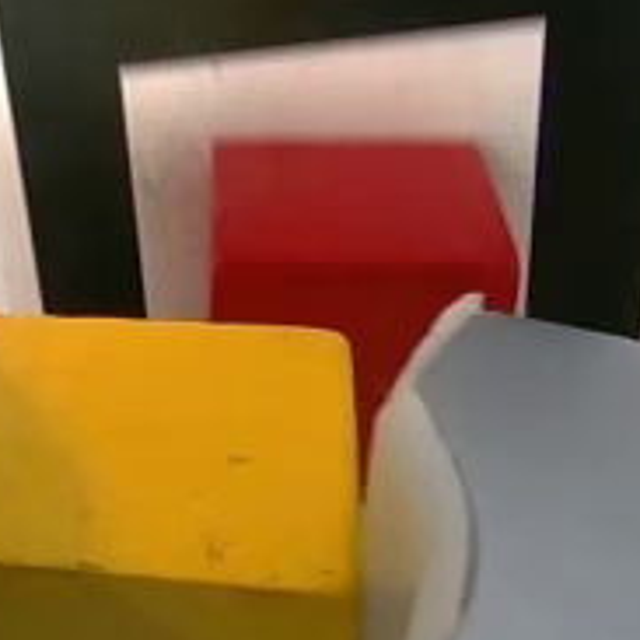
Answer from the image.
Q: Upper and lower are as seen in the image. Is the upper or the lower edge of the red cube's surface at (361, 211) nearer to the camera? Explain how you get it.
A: Normal (right, down, forward): x=0.06, y=-0.86, z=-0.50
Result: lower
